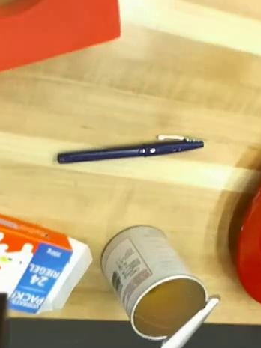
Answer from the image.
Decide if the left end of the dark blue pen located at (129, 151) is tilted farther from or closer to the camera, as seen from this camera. Closer to the camera.
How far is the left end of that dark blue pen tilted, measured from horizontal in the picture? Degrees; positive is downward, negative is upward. 7
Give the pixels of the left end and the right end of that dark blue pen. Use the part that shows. (57, 160) and (203, 141)
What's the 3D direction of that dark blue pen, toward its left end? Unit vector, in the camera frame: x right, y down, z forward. x=-0.91, y=0.12, z=-0.41
